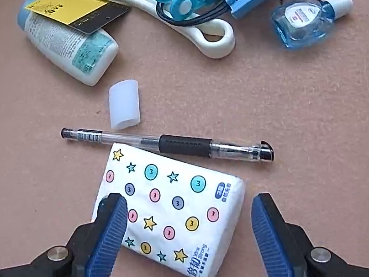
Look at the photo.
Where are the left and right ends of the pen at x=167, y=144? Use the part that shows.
x=61, y=132 and x=274, y=154
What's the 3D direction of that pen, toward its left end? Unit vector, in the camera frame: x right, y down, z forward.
[-0.92, -0.08, 0.38]
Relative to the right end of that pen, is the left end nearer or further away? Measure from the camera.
further away
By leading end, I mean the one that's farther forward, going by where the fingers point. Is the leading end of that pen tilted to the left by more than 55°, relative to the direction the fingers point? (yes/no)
yes
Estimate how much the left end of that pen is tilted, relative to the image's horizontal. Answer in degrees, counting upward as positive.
6
